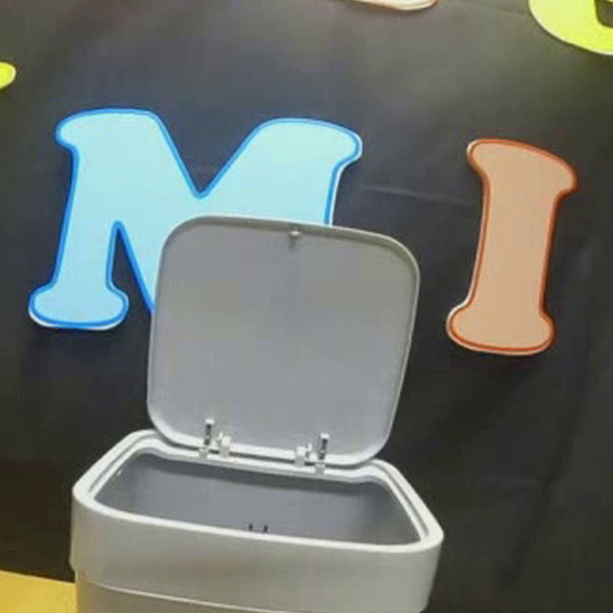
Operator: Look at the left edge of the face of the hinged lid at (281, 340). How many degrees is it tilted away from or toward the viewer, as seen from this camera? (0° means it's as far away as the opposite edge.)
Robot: Toward the viewer by 1°.
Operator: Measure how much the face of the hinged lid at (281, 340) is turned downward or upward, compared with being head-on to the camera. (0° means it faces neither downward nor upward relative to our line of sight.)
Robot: Downward by 9°.
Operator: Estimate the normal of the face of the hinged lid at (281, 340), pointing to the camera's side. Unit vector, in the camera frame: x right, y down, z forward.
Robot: x=0.05, y=0.10, z=-0.99
